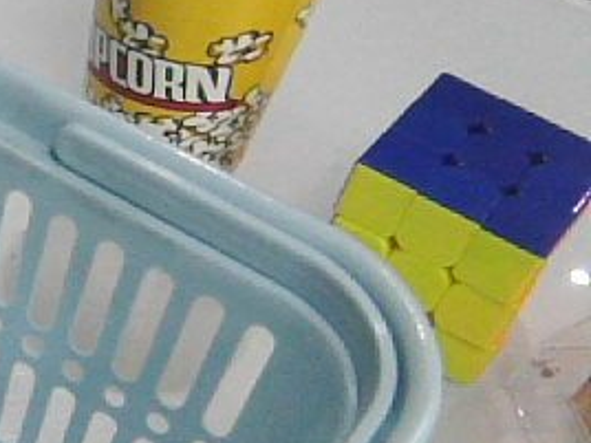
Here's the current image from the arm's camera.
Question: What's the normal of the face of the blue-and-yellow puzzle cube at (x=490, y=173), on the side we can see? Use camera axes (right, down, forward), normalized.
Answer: x=0.30, y=-0.71, z=-0.64

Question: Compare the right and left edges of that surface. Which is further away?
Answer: the right edge

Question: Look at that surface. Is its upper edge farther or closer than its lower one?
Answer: farther

